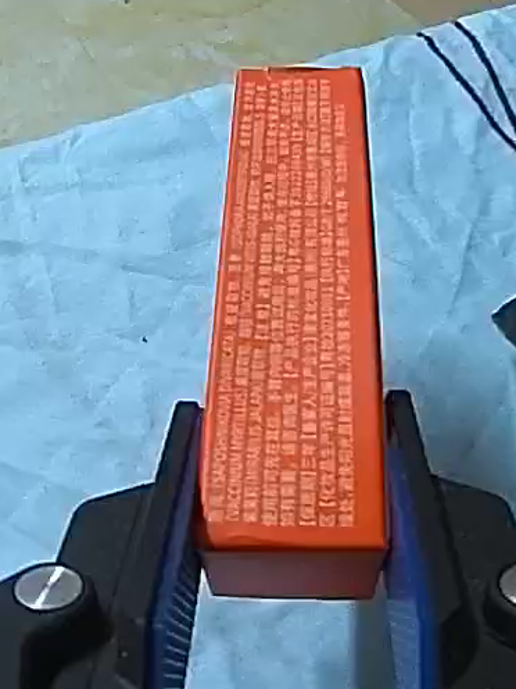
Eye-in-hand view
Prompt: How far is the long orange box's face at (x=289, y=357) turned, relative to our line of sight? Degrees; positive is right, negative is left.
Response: -3

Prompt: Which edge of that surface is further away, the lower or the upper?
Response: Upper.

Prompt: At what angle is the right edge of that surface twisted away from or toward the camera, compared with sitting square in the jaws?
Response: Toward by 3 degrees.

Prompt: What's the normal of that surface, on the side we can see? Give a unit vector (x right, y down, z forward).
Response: x=-0.07, y=-0.55, z=-0.83

